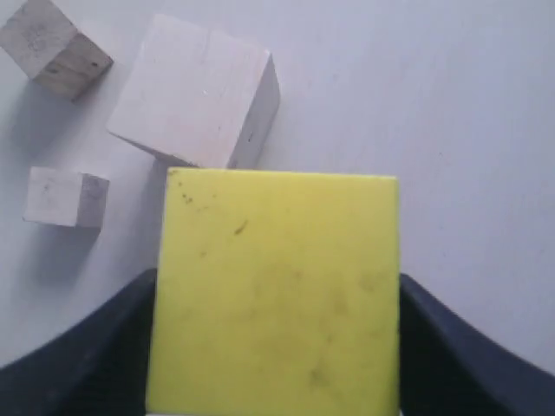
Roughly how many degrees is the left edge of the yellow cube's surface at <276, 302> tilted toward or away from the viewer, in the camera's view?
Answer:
away from the viewer by 2 degrees
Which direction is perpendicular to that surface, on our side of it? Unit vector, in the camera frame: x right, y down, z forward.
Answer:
(-0.03, -0.14, -0.99)
